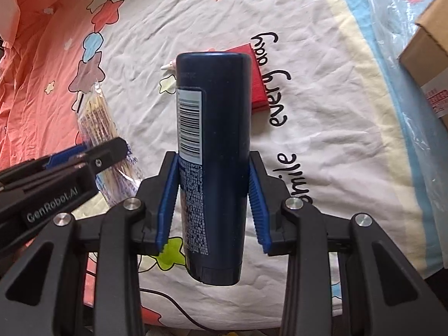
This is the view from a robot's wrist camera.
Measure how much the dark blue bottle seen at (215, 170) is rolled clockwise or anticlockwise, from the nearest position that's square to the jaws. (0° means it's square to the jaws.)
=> 0 degrees
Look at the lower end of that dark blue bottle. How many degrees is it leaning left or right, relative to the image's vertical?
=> 0 degrees
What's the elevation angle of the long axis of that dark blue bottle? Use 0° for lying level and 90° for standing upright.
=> 16 degrees
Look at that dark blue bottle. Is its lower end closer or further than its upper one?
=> further
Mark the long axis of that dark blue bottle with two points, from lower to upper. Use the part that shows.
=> (214, 286) and (214, 52)
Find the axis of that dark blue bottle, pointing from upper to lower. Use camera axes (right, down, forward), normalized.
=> [0.00, 0.95, 0.30]
